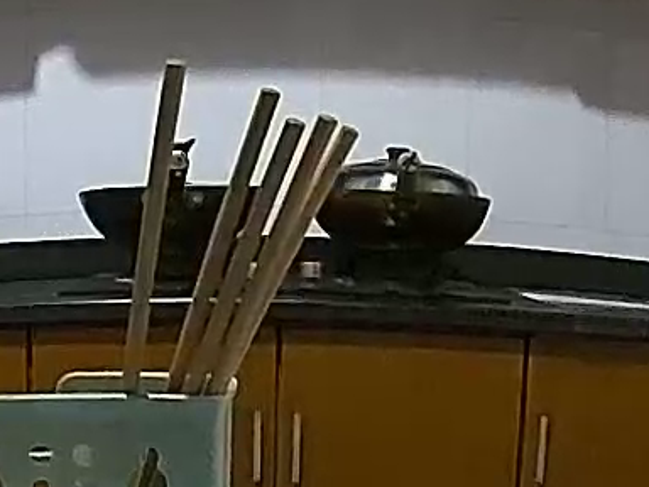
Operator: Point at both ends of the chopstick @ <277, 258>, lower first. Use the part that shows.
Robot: <214, 396> and <342, 122>
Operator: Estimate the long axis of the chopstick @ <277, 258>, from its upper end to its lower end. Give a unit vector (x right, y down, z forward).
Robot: [-0.42, 0.89, 0.18]
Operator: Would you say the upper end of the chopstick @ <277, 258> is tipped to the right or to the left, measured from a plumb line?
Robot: To the right
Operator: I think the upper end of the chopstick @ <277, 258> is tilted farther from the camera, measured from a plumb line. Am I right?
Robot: No
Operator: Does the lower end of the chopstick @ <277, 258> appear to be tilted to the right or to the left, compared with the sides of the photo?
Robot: To the left
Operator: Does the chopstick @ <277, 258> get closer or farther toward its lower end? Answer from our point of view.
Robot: Farther
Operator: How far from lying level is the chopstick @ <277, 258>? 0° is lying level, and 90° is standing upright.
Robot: 64 deg
